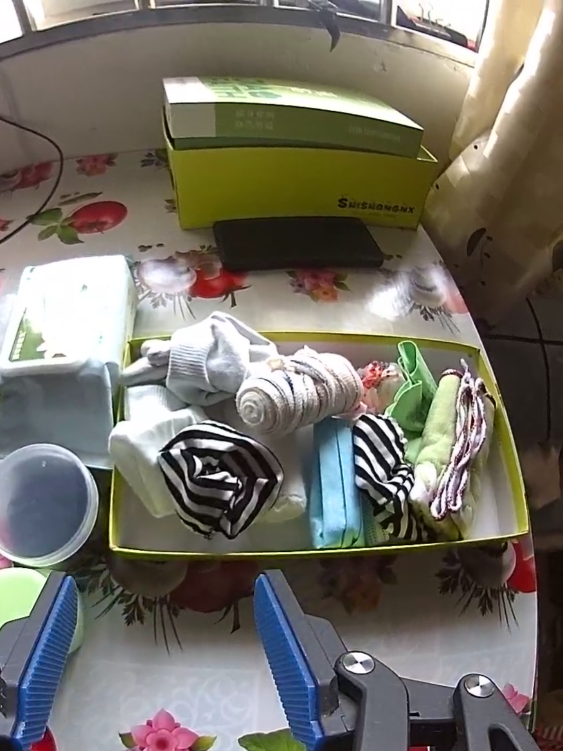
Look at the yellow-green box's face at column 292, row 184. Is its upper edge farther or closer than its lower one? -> closer
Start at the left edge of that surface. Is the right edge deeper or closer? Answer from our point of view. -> deeper
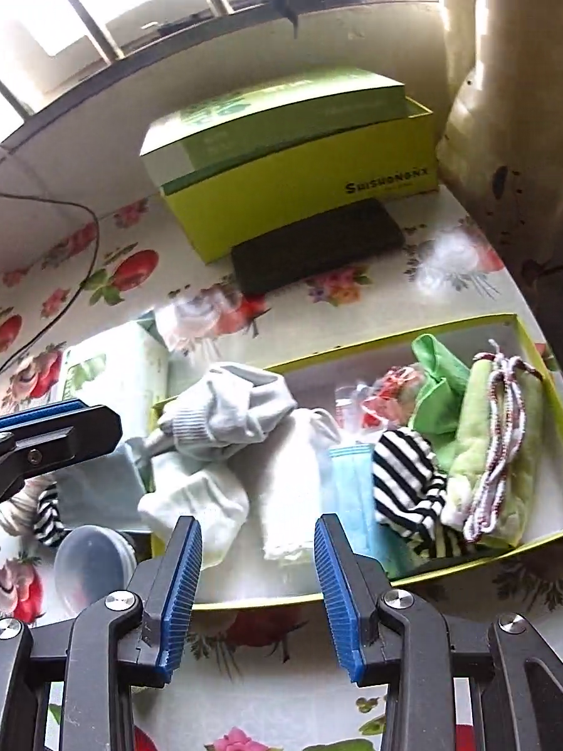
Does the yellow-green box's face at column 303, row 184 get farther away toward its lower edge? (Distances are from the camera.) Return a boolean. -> true
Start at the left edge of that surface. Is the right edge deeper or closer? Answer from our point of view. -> deeper
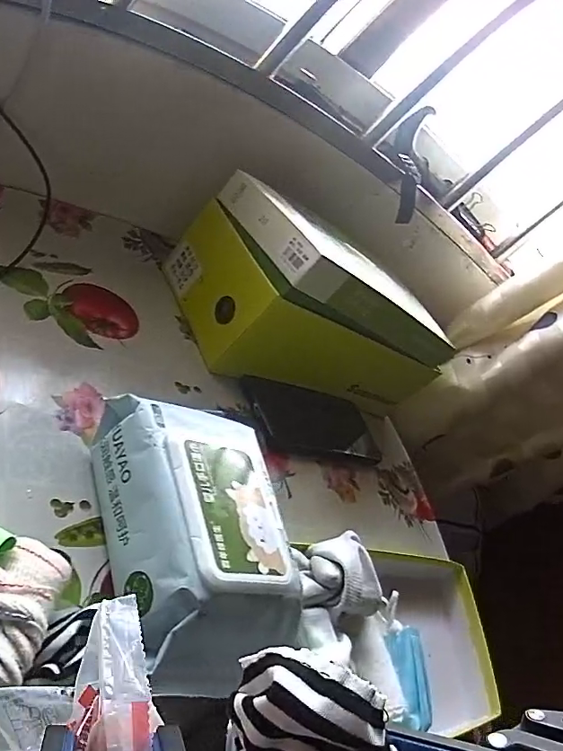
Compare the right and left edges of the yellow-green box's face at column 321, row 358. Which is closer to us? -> the left edge
